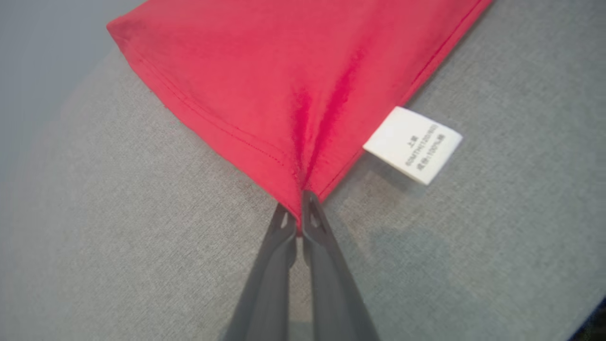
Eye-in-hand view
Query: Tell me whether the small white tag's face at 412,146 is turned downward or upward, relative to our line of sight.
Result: Upward.
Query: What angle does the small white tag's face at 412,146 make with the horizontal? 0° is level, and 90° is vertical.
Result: 12 degrees.
